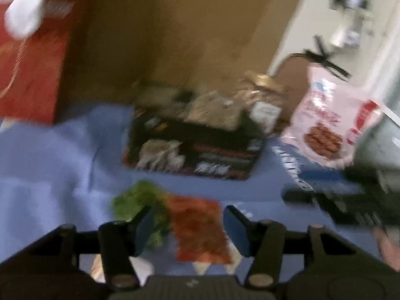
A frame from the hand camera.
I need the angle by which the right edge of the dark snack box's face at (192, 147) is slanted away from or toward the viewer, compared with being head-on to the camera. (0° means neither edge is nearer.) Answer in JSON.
{"direction": "away", "degrees": 18}
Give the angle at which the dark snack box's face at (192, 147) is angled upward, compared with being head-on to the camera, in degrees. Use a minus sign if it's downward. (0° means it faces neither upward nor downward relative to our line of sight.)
-35
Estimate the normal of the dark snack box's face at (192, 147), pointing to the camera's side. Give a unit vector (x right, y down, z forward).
[0.28, 0.56, -0.78]
